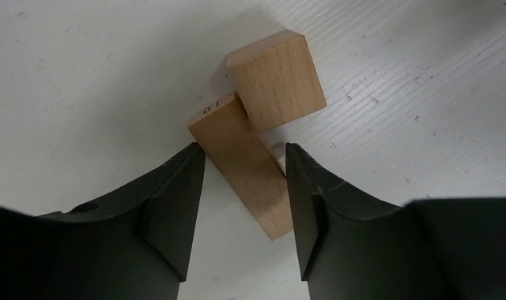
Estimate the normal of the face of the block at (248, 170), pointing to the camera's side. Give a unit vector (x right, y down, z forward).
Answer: [0.07, 0.46, -0.89]
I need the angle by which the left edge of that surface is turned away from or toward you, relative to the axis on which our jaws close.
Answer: 4° toward me
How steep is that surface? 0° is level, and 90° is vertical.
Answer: 1°
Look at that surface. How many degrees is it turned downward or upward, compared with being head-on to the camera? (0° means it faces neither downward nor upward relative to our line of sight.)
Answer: 31° downward
